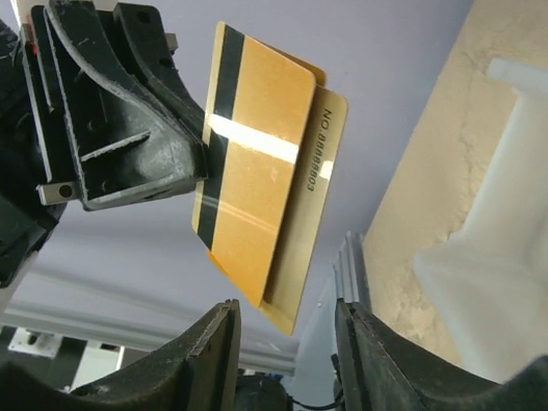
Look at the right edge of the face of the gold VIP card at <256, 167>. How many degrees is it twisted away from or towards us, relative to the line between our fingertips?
51 deg towards us
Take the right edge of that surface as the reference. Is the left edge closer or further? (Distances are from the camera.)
Further
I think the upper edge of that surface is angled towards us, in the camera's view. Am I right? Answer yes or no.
Yes
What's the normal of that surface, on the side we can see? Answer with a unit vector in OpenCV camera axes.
[-0.80, 0.16, -0.58]
